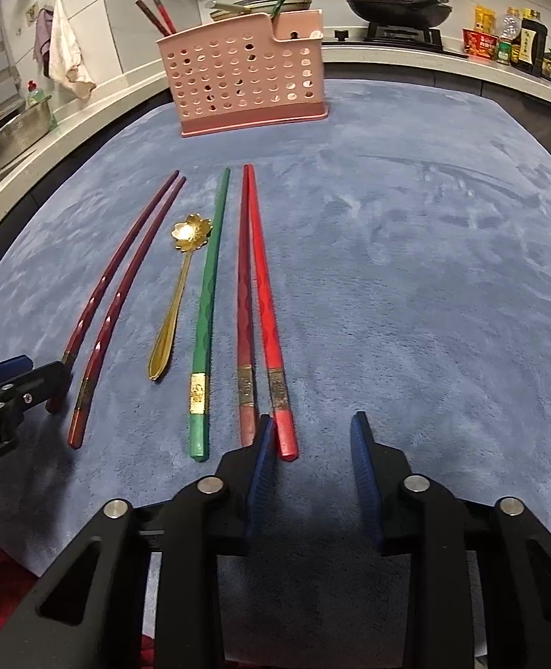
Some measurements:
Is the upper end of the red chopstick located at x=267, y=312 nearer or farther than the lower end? farther
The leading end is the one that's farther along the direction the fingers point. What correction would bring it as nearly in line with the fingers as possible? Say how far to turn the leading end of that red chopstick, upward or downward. turn it 43° downward
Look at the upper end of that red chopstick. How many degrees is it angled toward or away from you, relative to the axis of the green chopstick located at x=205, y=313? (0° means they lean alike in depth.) 0°
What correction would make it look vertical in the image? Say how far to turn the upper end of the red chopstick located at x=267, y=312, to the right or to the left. turn it 8° to the right
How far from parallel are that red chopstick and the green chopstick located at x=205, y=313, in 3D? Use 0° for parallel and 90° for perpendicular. 4°
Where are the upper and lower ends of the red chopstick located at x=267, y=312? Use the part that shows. x=249, y=163 and x=291, y=460
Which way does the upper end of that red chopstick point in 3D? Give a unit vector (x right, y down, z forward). [-0.13, -0.82, 0.56]
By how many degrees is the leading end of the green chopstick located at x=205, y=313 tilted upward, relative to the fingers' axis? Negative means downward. 43
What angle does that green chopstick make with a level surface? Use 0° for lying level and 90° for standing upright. 1°
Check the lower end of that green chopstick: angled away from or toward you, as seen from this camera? toward me
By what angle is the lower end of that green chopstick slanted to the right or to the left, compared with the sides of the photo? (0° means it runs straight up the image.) 5° to the left
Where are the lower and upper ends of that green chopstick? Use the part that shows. x=199, y=461 and x=227, y=167
